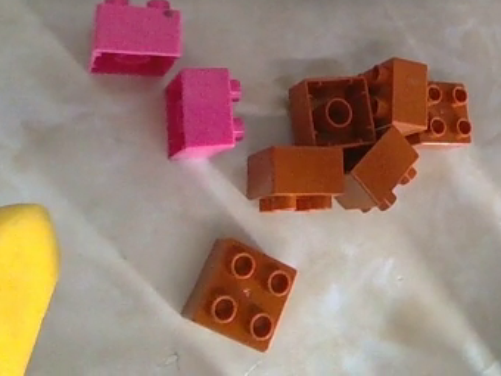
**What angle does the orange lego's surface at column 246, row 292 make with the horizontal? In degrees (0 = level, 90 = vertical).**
2°.

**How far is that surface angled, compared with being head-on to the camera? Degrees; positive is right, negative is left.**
18

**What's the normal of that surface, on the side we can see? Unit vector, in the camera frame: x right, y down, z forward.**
[0.31, -0.06, -0.95]

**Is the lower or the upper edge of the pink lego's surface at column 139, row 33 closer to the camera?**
Lower.

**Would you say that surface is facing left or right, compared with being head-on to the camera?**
Right.

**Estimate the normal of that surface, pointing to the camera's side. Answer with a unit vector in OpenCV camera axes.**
[0.30, -0.10, -0.95]

